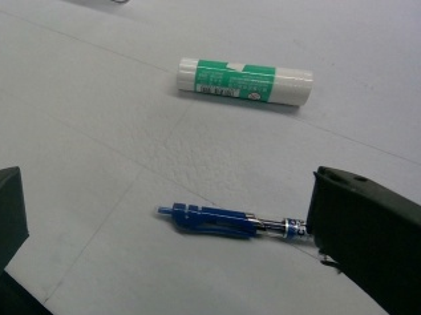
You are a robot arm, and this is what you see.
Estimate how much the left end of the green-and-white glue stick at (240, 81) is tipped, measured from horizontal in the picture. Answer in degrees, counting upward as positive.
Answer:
7
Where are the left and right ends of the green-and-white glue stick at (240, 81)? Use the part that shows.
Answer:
(176, 73) and (311, 90)
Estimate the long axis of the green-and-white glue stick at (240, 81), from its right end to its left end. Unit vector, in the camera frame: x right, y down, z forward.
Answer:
x=-0.98, y=-0.20, z=0.03
